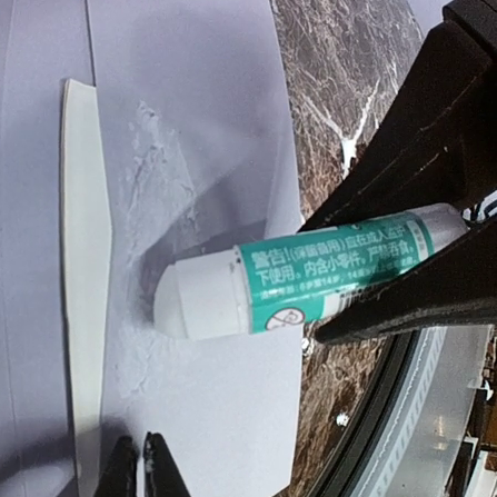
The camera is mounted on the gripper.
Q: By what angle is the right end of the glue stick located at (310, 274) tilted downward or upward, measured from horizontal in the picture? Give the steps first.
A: Ends: right (464, 220); left (153, 318)
Result: 18° upward
